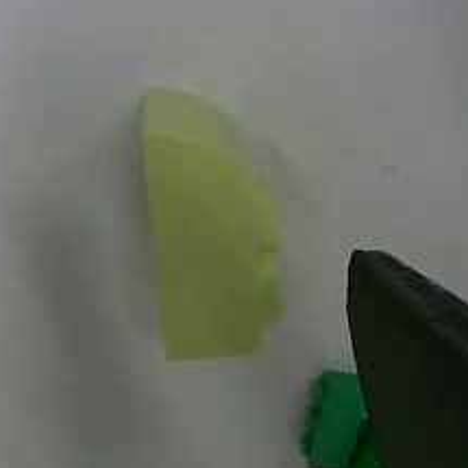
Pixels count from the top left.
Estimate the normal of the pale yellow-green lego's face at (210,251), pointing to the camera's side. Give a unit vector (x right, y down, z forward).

(0.06, 0.39, -0.92)

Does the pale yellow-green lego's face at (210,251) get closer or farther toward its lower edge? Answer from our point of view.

Farther

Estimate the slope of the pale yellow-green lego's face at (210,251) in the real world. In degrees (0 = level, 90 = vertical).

1°

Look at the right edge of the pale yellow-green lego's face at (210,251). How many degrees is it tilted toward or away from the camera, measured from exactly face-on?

2° away

